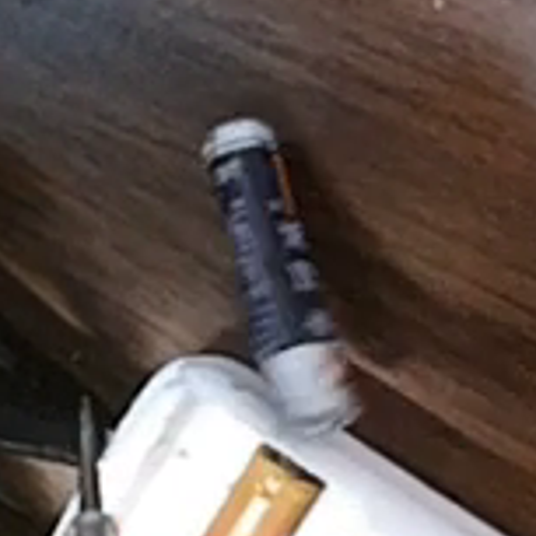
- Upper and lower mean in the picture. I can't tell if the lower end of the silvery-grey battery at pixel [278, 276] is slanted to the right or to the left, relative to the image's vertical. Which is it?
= Right
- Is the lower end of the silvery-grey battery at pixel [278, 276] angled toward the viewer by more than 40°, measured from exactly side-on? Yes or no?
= No
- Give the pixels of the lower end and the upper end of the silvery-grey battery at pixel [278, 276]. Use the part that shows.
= [323, 432] and [232, 120]
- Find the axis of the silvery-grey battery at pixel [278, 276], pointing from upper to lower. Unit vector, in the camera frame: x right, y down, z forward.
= [0.27, 0.92, -0.28]
